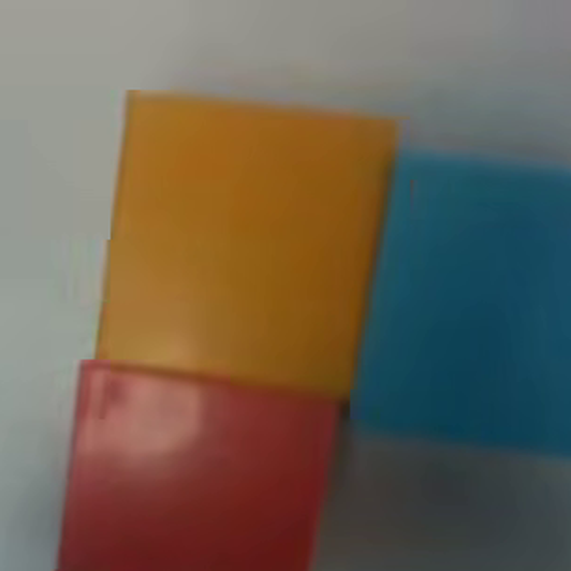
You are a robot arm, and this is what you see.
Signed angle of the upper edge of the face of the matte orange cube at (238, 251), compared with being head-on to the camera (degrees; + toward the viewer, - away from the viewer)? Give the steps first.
Normal (right, down, forward): (0.03, -0.04, -1.00)
Result: -4

